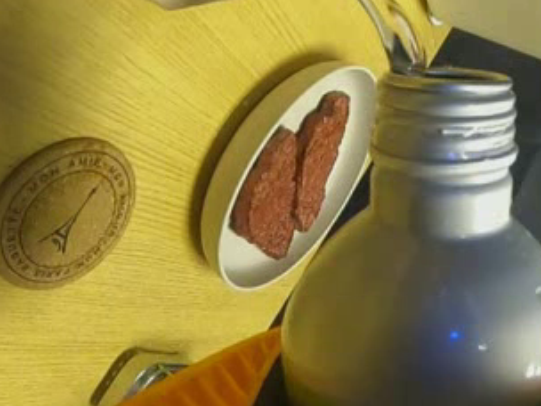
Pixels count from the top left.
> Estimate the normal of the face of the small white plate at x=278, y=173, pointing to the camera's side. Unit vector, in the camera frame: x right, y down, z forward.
x=0.79, y=0.39, z=-0.47
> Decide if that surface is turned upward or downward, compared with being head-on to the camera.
Downward
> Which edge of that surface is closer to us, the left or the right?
The left edge
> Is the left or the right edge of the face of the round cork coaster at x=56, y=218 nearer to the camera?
The left edge
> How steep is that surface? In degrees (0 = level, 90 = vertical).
2 degrees
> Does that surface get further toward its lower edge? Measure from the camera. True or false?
True
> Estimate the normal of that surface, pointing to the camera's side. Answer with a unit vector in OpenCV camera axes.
x=0.79, y=0.39, z=-0.47
